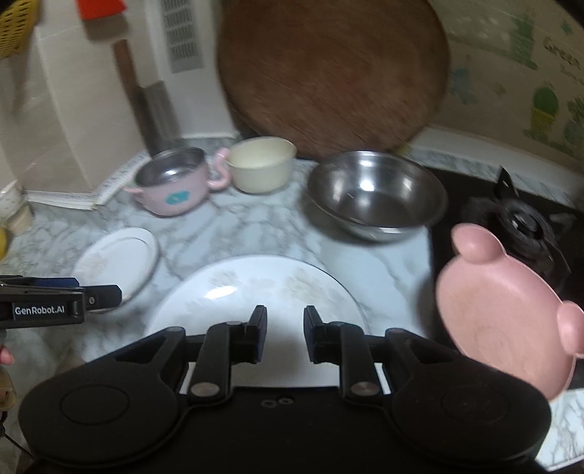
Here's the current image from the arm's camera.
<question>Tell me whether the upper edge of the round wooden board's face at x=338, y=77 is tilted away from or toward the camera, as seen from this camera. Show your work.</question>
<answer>Normal (right, down, forward): (-0.19, 0.72, -0.66)
Result: Toward the camera.</answer>
